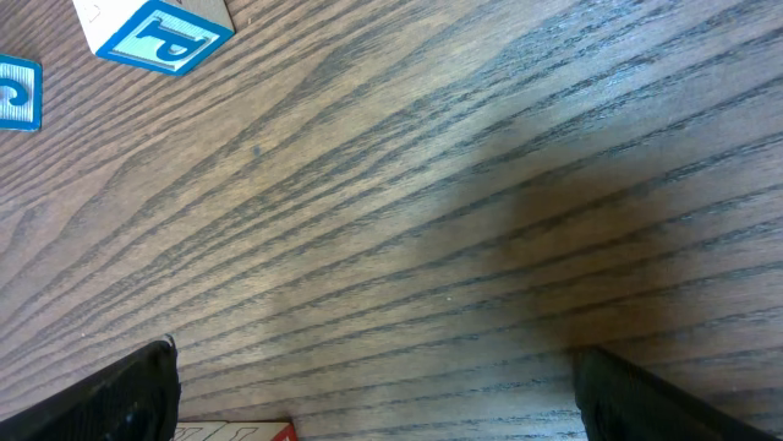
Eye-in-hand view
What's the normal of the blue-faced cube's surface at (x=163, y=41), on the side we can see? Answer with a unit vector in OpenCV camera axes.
(0.37, 0.93, -0.05)

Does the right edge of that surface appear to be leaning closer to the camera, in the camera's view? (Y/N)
N

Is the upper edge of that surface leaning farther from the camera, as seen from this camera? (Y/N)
N

